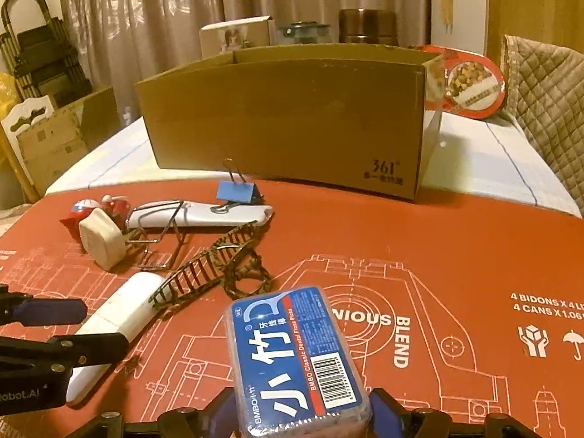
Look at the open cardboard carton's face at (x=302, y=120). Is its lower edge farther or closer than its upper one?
farther
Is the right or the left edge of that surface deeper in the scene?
the left edge
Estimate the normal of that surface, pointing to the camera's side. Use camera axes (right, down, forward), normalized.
[-0.44, 0.55, -0.71]
